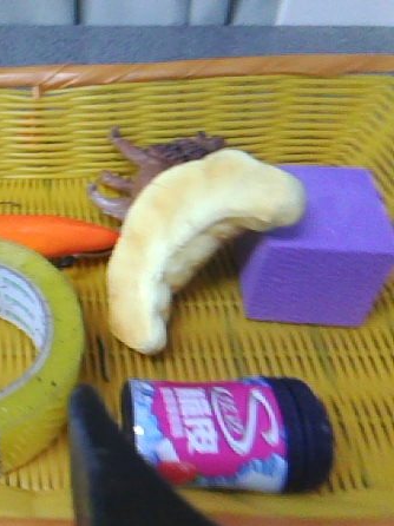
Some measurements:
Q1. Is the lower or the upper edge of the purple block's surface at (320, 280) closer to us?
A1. Upper

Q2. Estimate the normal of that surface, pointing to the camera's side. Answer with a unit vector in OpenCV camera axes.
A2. x=0.04, y=0.73, z=-0.68

